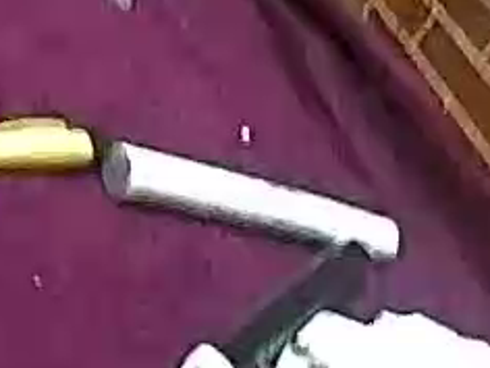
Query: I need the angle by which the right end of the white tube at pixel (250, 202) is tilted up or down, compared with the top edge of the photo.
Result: down by 13°
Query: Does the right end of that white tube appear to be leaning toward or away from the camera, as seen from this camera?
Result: away from the camera
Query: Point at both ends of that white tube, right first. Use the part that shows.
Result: (399, 239) and (100, 168)
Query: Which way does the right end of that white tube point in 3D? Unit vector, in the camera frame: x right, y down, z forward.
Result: (0.66, 0.16, 0.73)
